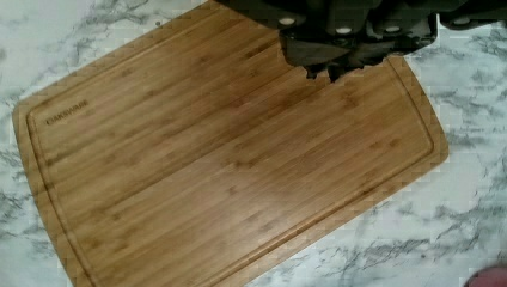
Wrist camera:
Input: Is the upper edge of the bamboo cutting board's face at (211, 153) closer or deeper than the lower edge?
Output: deeper
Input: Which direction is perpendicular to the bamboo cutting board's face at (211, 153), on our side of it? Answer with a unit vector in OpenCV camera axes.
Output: [-0.02, -0.19, -0.98]
